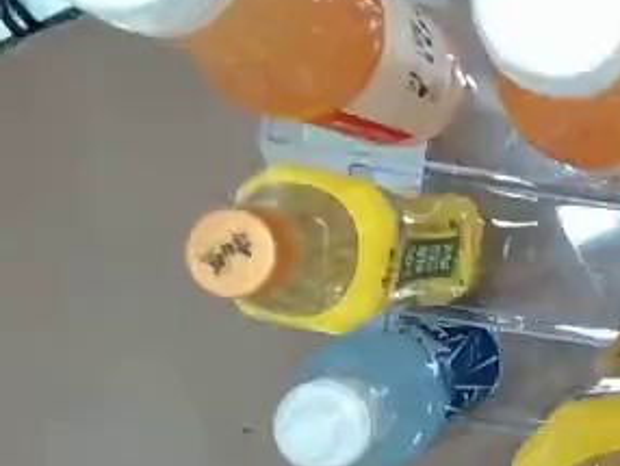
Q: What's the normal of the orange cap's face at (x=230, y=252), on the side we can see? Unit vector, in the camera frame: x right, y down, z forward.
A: [-0.38, -0.02, -0.93]
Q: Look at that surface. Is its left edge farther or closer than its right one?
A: Farther
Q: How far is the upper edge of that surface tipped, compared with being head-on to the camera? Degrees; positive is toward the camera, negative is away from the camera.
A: 0
